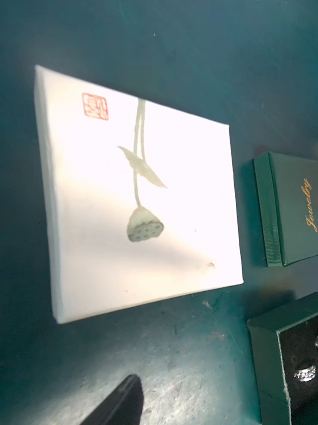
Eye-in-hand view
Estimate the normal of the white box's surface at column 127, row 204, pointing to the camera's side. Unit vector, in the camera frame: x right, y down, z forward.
(0.38, -0.12, -0.92)

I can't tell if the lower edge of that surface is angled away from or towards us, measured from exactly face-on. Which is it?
Towards us.

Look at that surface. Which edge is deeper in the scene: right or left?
The right edge.

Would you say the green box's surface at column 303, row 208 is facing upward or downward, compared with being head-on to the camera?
Upward.

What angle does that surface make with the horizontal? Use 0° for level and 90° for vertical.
1°.

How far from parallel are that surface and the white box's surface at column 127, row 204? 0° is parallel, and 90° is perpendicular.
3°.

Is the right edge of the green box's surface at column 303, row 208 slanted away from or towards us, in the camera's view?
Away from us.

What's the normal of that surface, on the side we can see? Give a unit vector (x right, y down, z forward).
(0.33, -0.13, -0.93)

